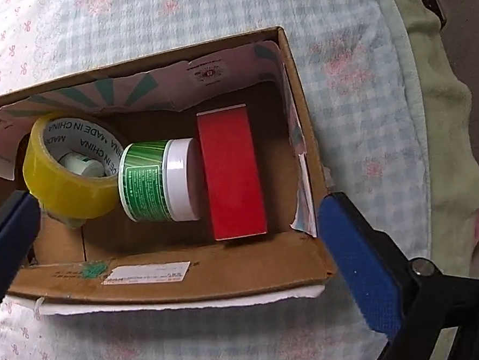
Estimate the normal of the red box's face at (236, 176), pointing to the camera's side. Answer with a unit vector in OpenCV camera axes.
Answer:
[0.02, 0.02, -1.00]
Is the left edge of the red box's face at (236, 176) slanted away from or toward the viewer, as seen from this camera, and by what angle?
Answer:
1 degree toward.
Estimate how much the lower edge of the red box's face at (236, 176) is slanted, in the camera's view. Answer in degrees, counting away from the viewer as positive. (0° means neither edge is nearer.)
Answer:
1
